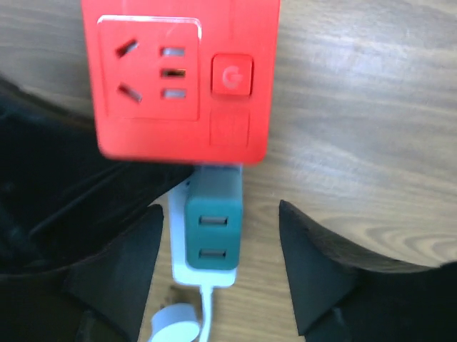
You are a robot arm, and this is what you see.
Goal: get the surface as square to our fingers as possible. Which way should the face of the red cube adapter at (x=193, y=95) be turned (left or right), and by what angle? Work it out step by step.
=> Normal (right, down, forward): [-0.04, 0.32, -0.95]
Fingers: [0.00, -0.76, 0.65]
Result: turn it right by 2°
